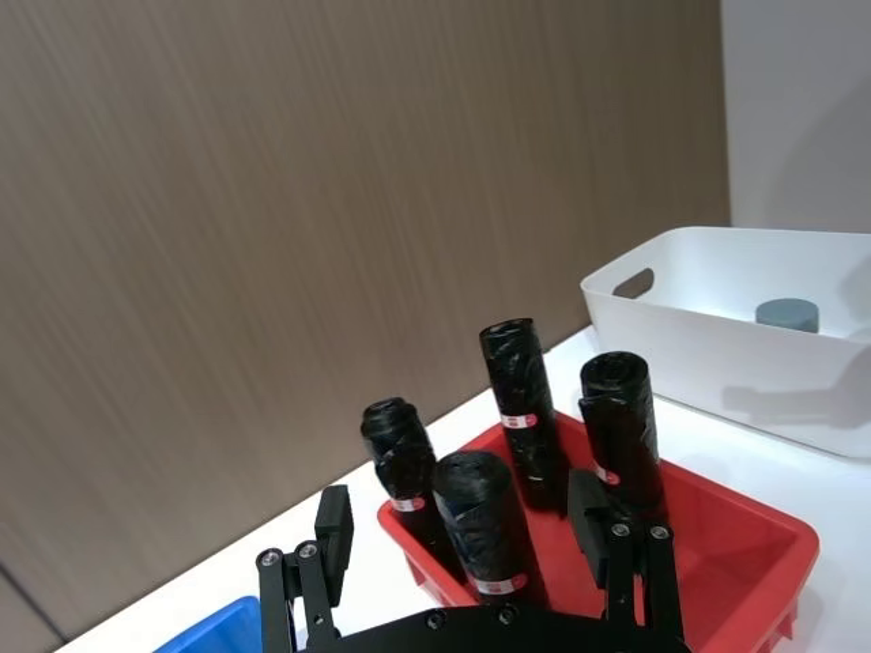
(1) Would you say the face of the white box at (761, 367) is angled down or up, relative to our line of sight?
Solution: down
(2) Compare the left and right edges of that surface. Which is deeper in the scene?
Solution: left
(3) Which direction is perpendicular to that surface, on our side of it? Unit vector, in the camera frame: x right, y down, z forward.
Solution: x=-0.78, y=0.50, z=-0.38
